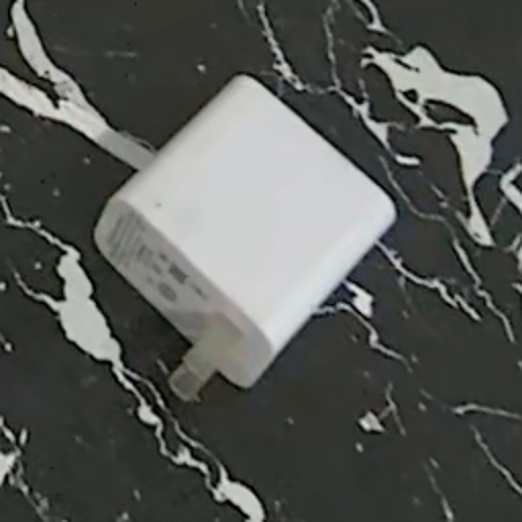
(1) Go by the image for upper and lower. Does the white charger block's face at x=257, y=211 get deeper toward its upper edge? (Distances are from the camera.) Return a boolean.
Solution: True
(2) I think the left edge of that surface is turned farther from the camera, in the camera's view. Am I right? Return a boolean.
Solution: False
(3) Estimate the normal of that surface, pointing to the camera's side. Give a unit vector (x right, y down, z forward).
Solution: (0.30, -0.42, -0.86)
